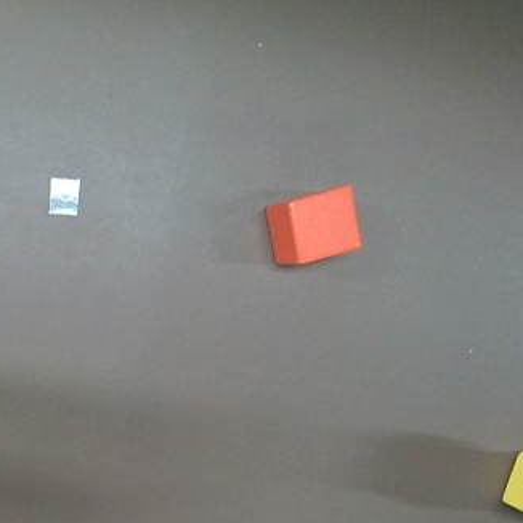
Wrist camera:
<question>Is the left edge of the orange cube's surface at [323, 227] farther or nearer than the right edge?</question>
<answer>Nearer</answer>
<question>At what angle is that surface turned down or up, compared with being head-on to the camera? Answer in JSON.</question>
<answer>{"direction": "down", "degrees": 1}</answer>
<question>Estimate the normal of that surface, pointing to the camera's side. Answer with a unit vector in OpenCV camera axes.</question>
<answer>[0.34, 0.05, -0.94]</answer>
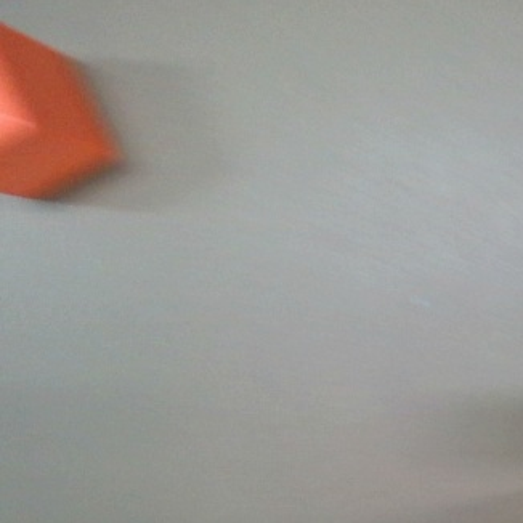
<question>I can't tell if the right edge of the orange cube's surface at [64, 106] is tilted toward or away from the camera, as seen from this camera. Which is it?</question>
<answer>Away</answer>
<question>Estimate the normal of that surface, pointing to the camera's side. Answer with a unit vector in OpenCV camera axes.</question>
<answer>[0.77, -0.46, -0.45]</answer>
